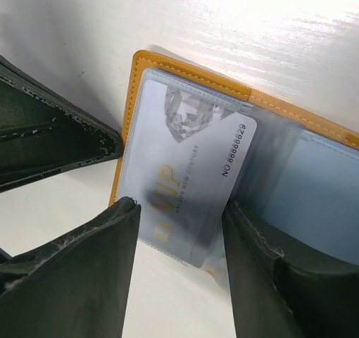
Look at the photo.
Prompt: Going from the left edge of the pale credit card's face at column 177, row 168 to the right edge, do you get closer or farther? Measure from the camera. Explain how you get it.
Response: Normal (right, down, forward): [-0.42, 0.32, -0.85]
Result: closer

